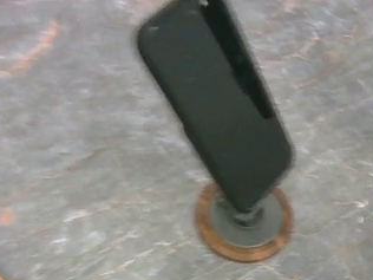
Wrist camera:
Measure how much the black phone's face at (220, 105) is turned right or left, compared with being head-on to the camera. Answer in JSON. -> {"direction": "right", "degrees": 38}
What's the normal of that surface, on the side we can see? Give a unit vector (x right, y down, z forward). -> [0.57, 0.10, -0.82]
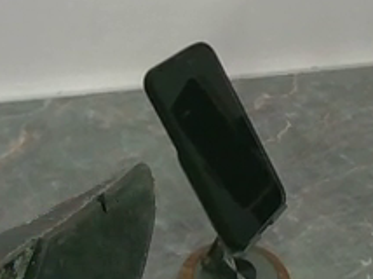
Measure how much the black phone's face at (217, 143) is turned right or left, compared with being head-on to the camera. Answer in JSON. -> {"direction": "right", "degrees": 44}
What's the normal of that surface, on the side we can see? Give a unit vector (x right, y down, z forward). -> [0.66, -0.18, -0.73]
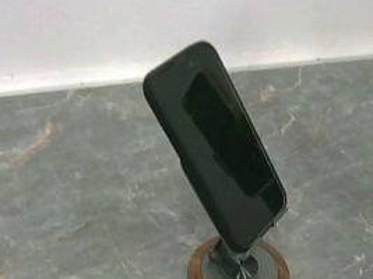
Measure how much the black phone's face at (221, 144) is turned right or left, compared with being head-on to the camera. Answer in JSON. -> {"direction": "right", "degrees": 43}
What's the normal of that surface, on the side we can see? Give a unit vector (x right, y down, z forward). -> [0.63, -0.14, -0.77]
